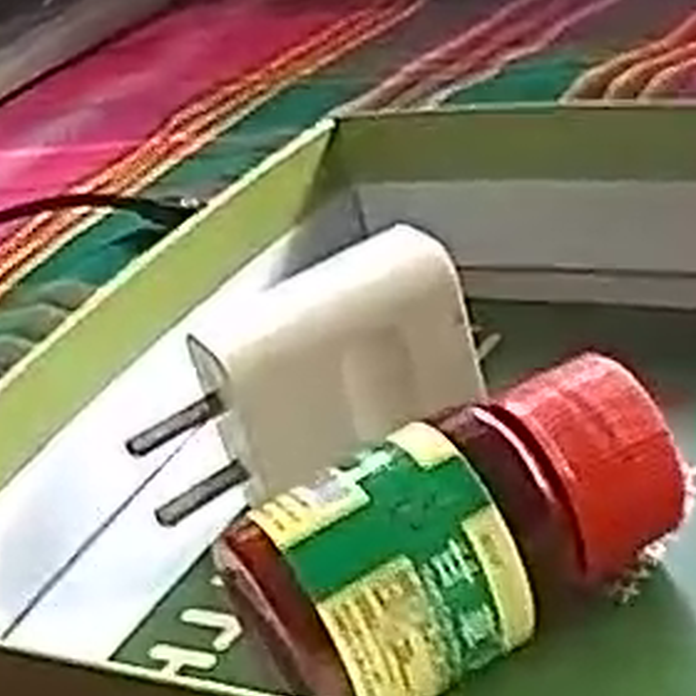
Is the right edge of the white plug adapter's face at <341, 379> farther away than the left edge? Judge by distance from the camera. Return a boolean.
true
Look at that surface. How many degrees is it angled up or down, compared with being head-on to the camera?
20 degrees down
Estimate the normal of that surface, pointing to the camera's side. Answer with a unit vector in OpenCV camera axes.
(0.38, 0.30, -0.87)
